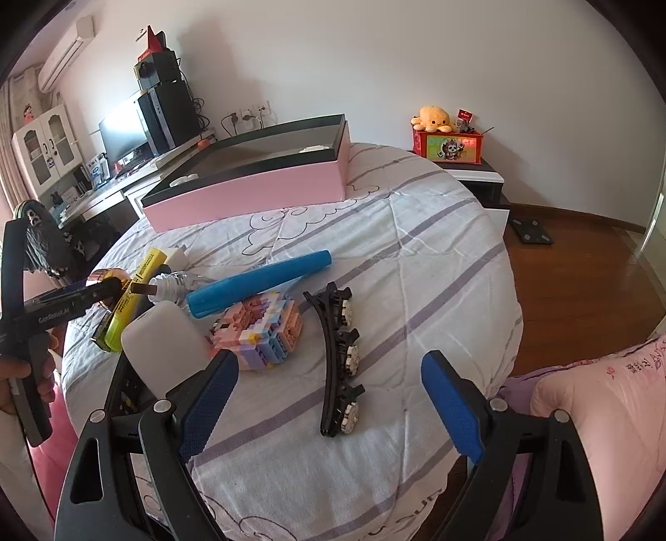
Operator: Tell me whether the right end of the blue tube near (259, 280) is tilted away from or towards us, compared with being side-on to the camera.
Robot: away from us
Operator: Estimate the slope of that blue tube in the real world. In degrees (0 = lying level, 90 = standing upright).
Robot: 14 degrees
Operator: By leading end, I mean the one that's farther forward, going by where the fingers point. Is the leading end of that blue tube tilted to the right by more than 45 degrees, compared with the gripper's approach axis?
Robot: yes
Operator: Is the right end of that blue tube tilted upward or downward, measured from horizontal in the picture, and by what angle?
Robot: 20 degrees upward
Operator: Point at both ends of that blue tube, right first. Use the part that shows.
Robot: (330, 255) and (189, 307)
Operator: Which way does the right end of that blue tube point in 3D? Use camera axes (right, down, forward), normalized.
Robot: x=0.80, y=-0.31, z=0.51
